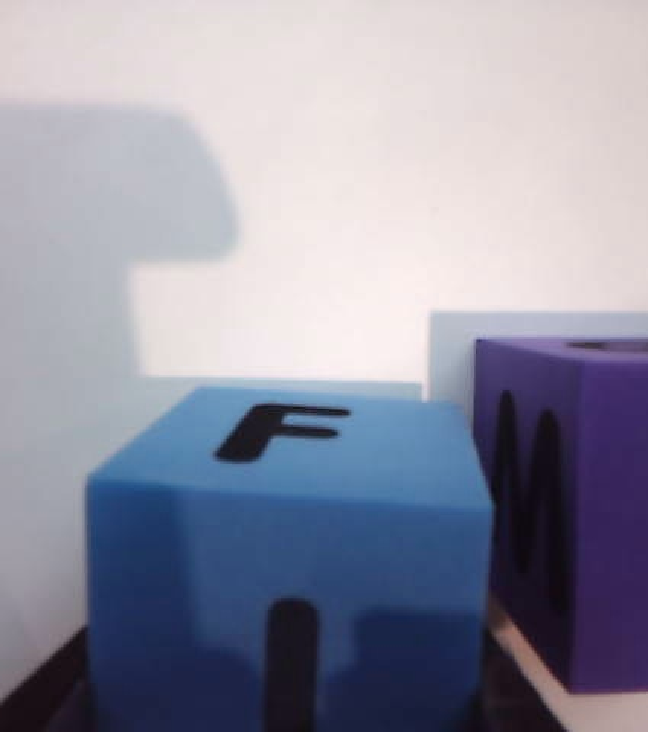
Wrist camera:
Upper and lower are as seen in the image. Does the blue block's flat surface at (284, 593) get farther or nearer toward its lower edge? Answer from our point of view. Farther.
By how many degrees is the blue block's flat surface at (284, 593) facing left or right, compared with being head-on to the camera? 6° left.
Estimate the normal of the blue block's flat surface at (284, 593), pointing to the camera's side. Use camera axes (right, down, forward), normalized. [-0.05, 0.16, -0.99]
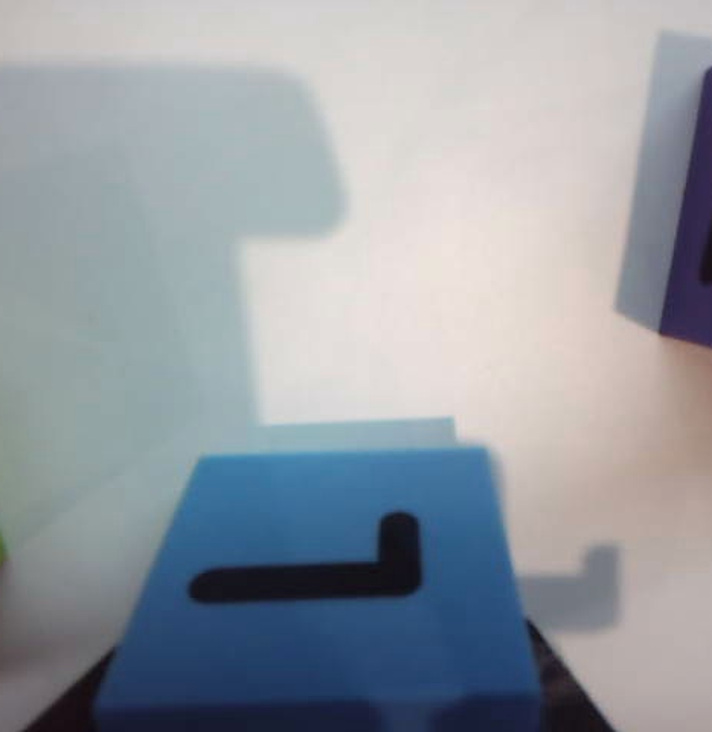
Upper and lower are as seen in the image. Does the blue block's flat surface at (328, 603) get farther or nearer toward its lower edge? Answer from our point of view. Nearer.
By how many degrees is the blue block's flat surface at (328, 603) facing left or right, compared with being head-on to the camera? 6° left.
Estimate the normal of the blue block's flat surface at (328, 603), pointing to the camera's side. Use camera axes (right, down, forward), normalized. [-0.04, -0.91, -0.42]
